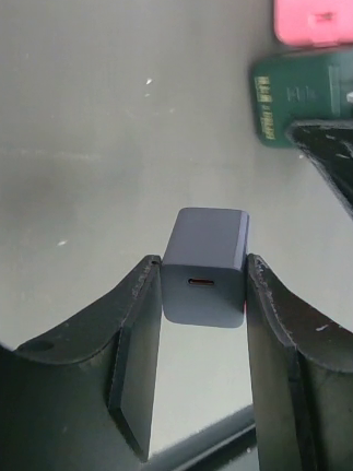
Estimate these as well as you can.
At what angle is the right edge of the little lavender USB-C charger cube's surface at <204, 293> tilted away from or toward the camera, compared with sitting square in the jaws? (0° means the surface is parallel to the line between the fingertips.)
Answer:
10° toward the camera.
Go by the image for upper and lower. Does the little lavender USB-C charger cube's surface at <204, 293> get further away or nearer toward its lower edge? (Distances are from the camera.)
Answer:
Further away.
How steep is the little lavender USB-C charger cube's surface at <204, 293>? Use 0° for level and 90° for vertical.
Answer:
56°.
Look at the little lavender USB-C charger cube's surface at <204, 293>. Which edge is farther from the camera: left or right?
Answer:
The left edge.
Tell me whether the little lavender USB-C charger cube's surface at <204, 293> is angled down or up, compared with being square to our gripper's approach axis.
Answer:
Up.
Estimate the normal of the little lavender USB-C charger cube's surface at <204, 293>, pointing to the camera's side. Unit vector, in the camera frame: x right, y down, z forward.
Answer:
[-0.23, 0.58, -0.79]
